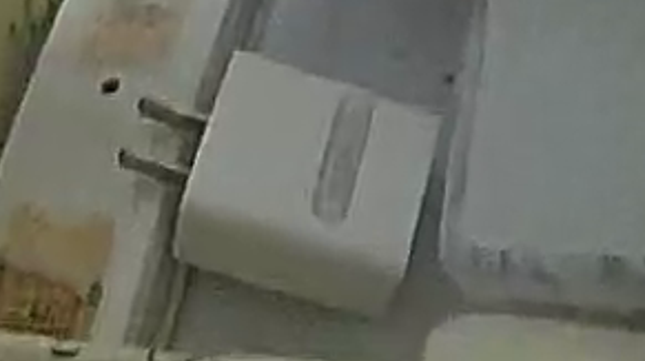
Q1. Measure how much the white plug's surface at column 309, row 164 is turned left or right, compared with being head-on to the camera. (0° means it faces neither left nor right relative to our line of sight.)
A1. right by 5°

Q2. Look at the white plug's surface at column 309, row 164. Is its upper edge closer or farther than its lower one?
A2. farther

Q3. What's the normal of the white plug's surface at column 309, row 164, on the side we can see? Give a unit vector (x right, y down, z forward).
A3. x=0.09, y=-0.42, z=-0.90

